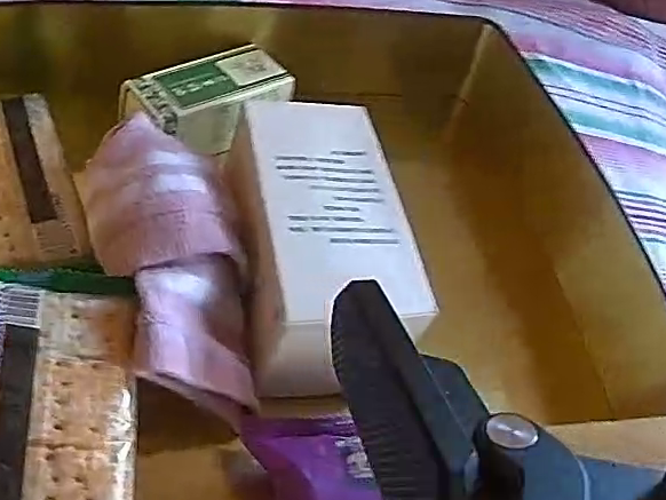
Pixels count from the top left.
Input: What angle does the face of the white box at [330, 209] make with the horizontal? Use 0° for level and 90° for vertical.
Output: 3 degrees
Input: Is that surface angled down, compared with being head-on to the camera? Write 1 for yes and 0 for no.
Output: 0
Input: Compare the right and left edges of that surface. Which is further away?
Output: the right edge
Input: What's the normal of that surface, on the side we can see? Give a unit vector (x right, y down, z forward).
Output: x=0.31, y=-0.60, z=-0.74
